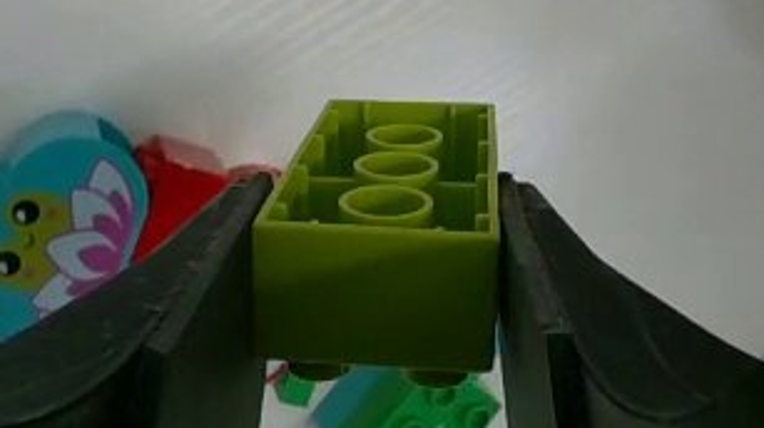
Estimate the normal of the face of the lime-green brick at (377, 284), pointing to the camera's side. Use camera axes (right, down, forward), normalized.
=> (-0.11, 0.33, -0.94)
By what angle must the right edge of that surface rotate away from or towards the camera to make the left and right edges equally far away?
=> turn it 7° away from the camera
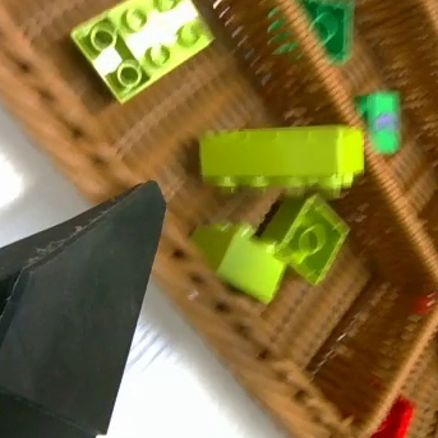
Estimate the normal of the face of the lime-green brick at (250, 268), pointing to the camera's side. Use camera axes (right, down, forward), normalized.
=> (0.54, 0.00, -0.84)
